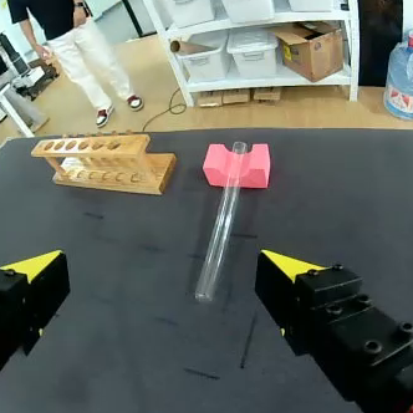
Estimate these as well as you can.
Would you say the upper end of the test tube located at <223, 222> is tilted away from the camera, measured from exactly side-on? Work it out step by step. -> Ends: upper <240, 141>; lower <202, 302>
Axis, lower to upper (right, down, forward): [0.23, -0.90, 0.36]
Result: Yes
